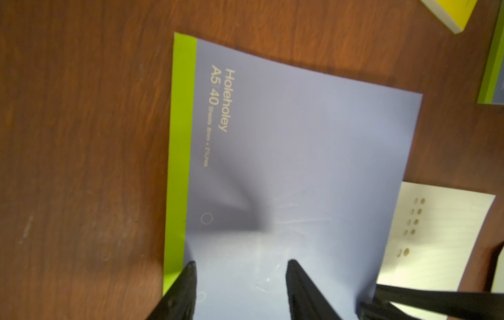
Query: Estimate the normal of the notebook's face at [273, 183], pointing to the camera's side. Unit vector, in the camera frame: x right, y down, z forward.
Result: x=0.34, y=0.16, z=-0.93
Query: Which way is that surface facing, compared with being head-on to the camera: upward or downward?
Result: down
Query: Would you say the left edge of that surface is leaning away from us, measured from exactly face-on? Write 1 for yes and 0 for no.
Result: 0
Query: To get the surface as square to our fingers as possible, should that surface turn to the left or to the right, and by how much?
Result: turn it left by 18 deg
